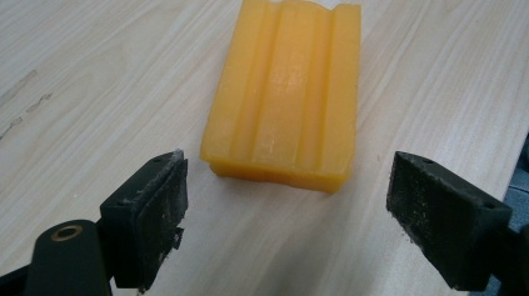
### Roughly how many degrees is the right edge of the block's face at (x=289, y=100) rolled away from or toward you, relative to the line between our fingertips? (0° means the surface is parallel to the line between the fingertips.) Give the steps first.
Normal (right, down, forward): x=-0.05, y=-0.35, z=-0.93
Line between the fingertips: x=1.00, y=0.00, z=0.00
Result: Toward by 3 deg.

